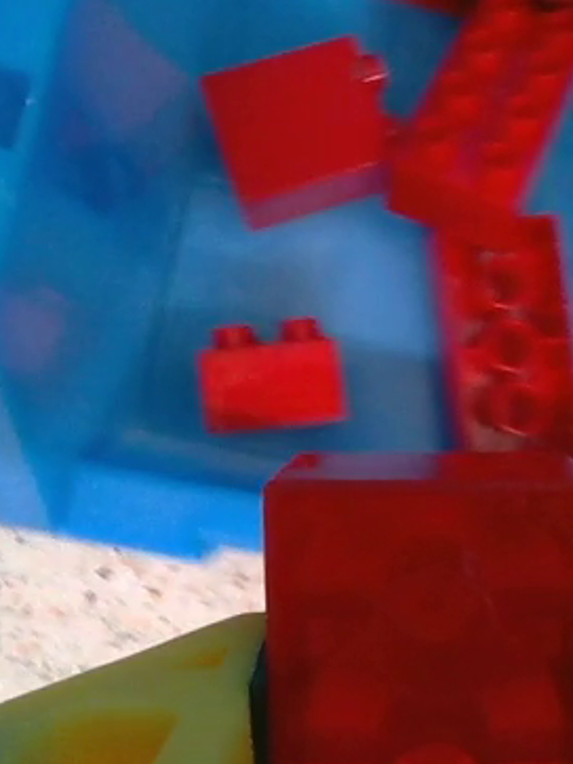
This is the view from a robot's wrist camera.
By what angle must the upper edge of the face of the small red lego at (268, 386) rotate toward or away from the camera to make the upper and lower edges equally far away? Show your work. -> Normal (right, down, forward): (-0.02, -0.05, -1.00)
Result: turn it 3 degrees toward the camera
